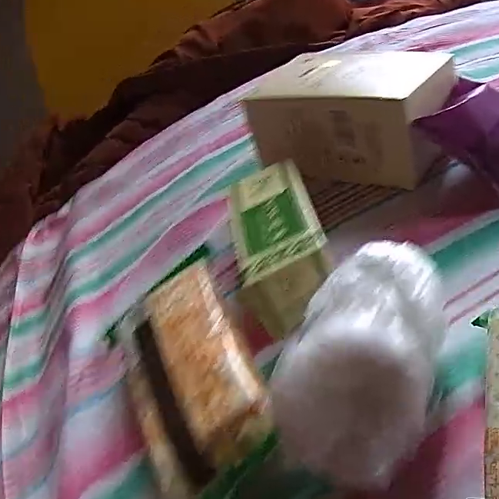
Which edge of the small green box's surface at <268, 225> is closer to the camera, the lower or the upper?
Lower

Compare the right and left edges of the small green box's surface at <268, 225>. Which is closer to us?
Right

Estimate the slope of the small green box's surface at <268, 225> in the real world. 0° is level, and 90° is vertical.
3 degrees

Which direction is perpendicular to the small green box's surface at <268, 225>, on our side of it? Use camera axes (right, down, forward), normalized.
x=-0.37, y=-0.71, z=-0.60

